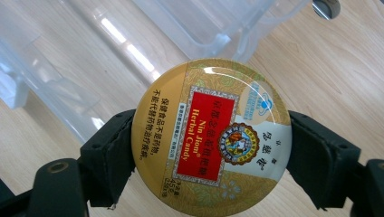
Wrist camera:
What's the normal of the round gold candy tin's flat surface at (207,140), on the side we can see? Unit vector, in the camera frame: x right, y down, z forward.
x=-0.02, y=0.02, z=-1.00
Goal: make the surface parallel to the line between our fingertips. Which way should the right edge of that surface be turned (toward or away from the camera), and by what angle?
turn it away from the camera by 1°
